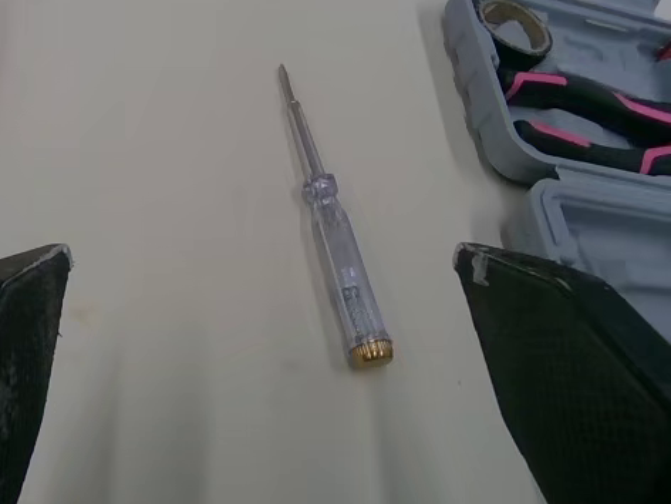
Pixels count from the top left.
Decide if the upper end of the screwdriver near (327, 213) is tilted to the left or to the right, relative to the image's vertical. to the left
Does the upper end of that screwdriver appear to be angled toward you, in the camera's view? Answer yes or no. no
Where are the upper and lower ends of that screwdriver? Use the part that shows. (280, 66) and (375, 365)
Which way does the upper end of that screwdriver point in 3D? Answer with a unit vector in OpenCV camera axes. [-0.27, -0.90, 0.35]
